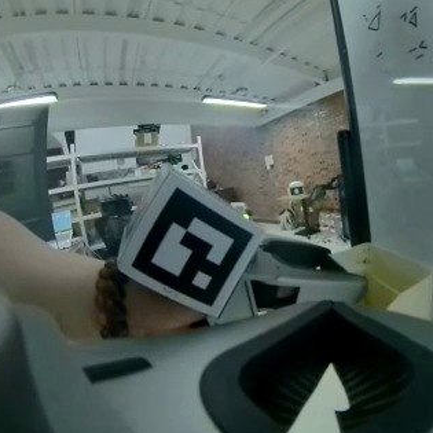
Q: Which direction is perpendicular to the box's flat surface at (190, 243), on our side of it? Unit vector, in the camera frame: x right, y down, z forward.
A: [-0.06, 0.18, -0.98]
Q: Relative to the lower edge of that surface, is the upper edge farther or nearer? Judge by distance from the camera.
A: Nearer
